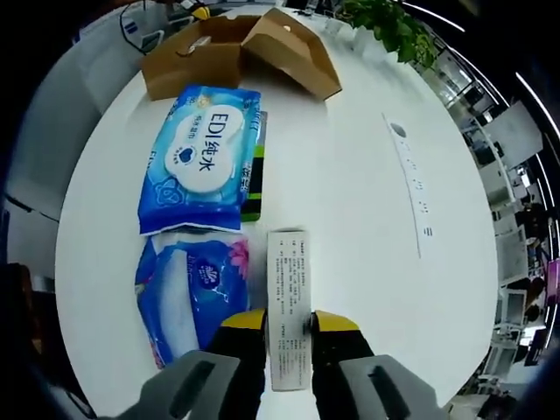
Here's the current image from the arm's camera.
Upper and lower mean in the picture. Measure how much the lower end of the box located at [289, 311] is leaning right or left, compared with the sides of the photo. right by 1°
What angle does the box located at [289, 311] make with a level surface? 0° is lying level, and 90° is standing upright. 16°
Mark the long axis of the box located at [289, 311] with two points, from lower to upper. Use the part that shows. [291, 390] and [287, 231]
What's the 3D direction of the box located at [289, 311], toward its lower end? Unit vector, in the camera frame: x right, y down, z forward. x=0.00, y=0.81, z=-0.59
